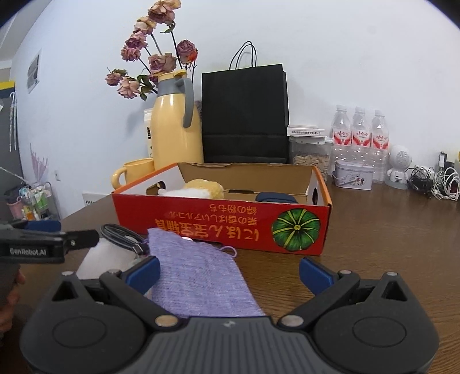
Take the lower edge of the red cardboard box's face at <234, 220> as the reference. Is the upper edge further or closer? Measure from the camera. Closer
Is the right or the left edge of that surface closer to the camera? The right edge
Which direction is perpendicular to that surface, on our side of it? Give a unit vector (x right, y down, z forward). x=-0.28, y=0.34, z=-0.90
